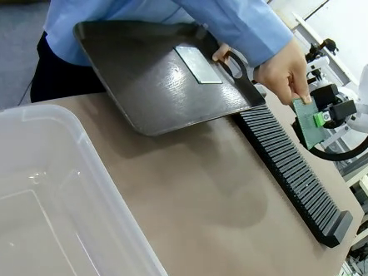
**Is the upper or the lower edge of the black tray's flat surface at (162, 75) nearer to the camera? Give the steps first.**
Normal (right, down, forward): [0.54, -0.56, -0.62]
Result: lower

